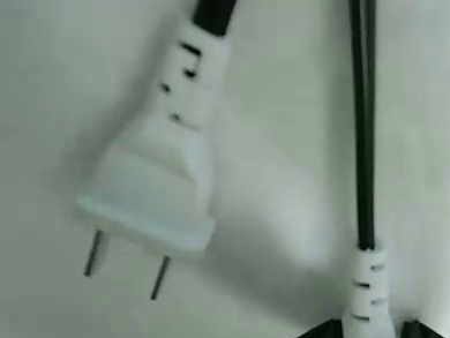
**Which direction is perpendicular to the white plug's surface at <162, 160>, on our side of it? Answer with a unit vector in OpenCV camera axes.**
x=-0.23, y=0.40, z=-0.89

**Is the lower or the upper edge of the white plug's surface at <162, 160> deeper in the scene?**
The lower edge.

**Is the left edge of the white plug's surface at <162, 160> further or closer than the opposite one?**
Further.

